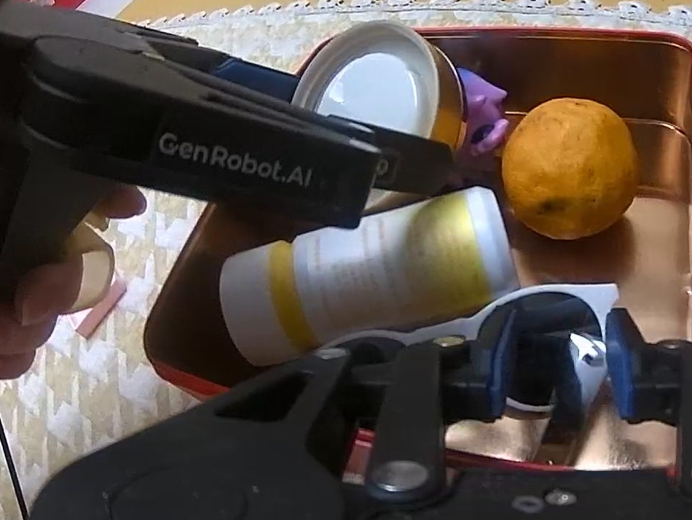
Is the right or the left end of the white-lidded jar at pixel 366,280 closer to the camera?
right
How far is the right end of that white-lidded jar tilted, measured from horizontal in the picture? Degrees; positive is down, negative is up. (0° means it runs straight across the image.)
-15
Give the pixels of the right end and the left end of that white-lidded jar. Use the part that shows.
509,240 and 224,318
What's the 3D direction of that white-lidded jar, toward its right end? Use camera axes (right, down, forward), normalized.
x=0.94, y=-0.26, z=-0.23
